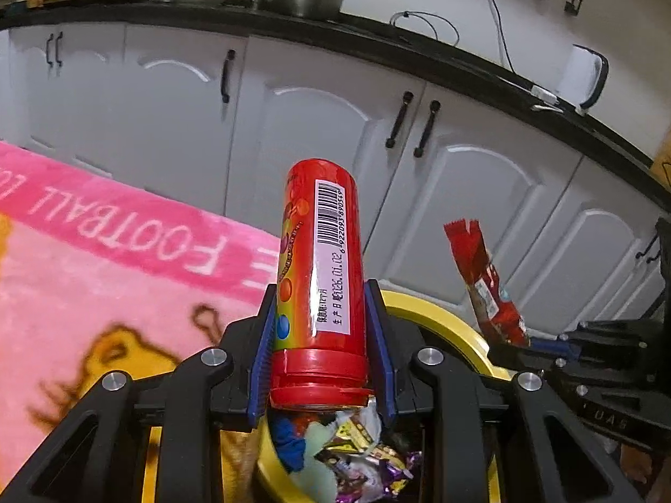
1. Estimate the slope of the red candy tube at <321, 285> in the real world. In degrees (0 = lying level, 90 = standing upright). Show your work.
Ends: lower <321, 410>; upper <320, 159>
Axis, upper to lower (right, down, forward): x=0.03, y=0.87, z=-0.49
Up: x=0.26, y=-0.74, z=-0.62
Result: 19°.
